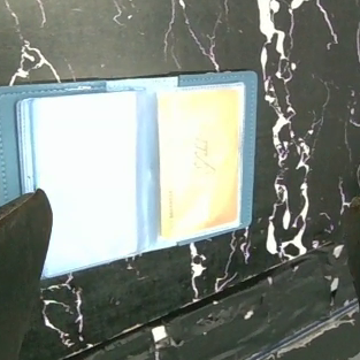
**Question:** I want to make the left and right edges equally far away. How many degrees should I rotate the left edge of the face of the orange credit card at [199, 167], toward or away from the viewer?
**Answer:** turn it away from the viewer by 33°

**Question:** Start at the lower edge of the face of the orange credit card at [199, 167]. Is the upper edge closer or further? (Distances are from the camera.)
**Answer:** closer

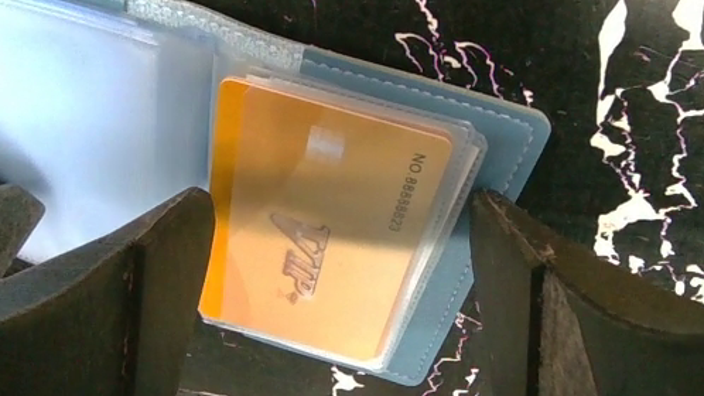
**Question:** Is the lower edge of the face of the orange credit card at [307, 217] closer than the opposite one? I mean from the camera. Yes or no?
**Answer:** no

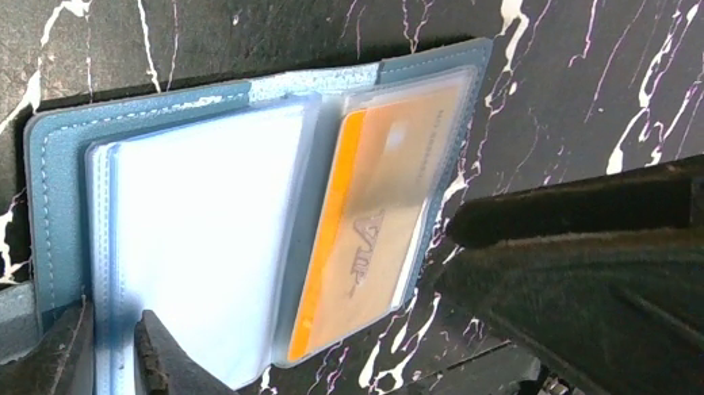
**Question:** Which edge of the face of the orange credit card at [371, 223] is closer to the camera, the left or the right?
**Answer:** left

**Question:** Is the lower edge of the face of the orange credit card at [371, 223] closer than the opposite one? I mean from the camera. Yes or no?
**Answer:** no

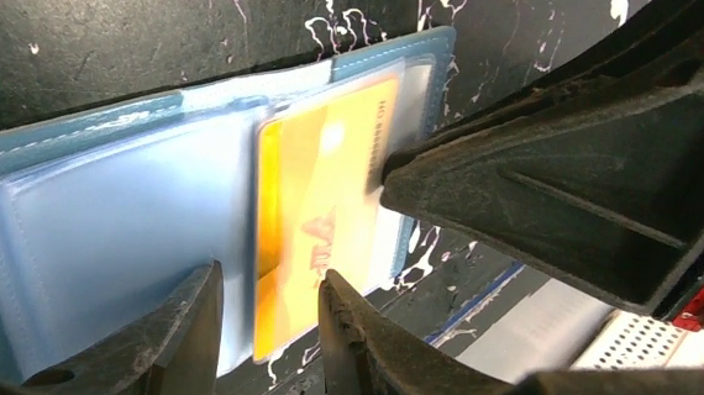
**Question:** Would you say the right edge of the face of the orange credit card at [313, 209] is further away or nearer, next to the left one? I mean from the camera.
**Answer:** further away

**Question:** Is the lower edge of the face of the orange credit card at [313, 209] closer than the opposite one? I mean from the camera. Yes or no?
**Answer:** no

